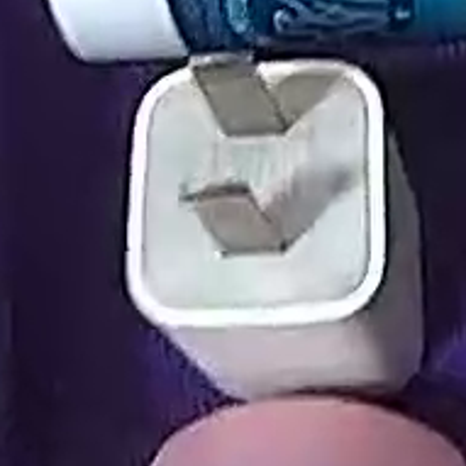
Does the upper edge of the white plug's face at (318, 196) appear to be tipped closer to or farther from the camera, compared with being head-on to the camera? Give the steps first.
Normal (right, down, forward): [-0.22, -0.35, -0.91]
Result: farther

